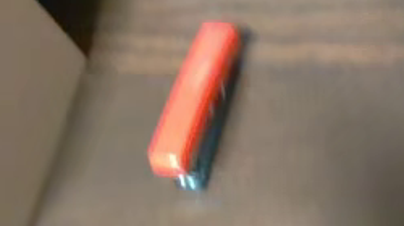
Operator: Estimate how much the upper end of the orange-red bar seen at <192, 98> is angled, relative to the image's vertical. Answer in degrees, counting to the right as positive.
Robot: 22
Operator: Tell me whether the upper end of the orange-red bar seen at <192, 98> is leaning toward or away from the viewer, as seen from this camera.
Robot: away
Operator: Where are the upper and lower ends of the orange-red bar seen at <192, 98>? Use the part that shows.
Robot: <223, 21> and <162, 176>
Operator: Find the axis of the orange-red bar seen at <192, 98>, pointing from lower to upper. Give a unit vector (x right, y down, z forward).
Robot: [0.31, -0.81, 0.49]
